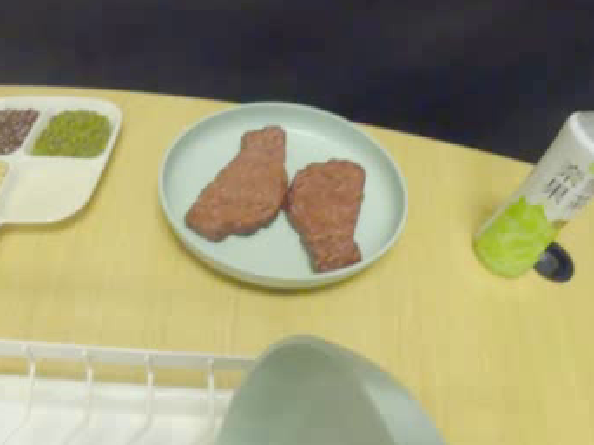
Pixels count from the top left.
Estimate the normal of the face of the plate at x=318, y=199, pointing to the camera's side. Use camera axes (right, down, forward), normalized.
x=0.18, y=-0.62, z=-0.76
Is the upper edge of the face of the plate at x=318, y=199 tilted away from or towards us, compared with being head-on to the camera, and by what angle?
away by 42°
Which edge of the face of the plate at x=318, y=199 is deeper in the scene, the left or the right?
right
